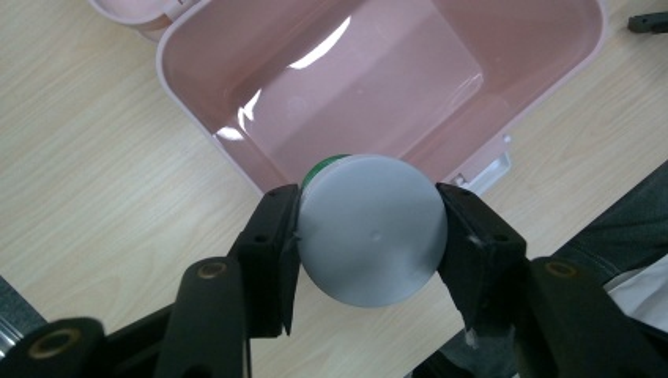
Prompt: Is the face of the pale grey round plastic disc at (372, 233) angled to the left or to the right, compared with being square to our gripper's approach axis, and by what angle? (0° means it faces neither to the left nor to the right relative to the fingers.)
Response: Right by 3°.

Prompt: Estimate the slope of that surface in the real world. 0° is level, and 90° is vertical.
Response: 2°.

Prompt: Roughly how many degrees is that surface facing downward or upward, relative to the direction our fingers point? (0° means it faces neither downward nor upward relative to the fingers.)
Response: Up by 11°.

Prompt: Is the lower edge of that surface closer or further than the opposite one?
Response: Further.

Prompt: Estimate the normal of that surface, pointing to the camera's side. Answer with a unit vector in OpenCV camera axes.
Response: [0.05, 0.11, -0.99]

